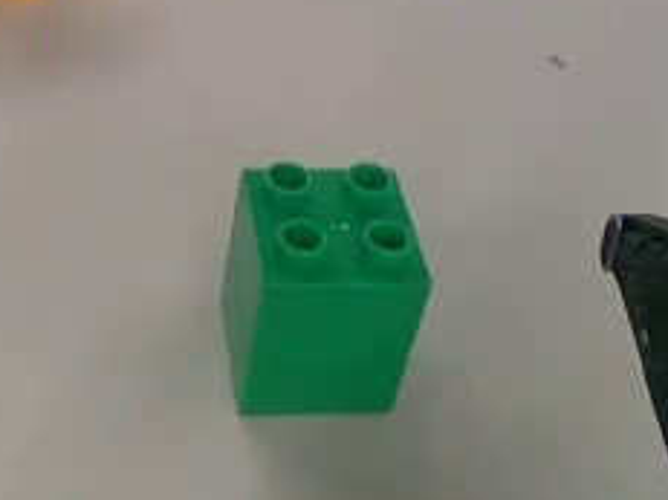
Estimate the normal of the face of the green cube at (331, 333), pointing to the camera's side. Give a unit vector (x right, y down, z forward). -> (0.15, 0.68, -0.71)
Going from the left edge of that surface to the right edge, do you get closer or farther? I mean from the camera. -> farther
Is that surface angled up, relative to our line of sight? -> no
